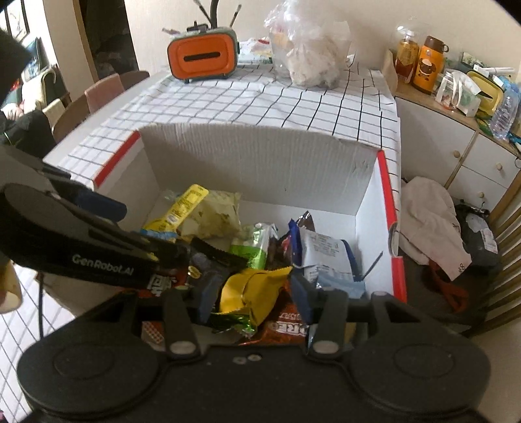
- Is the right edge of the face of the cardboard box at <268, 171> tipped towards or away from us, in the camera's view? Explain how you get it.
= Normal (right, down, forward): x=-0.20, y=0.71, z=-0.67
Result: towards us
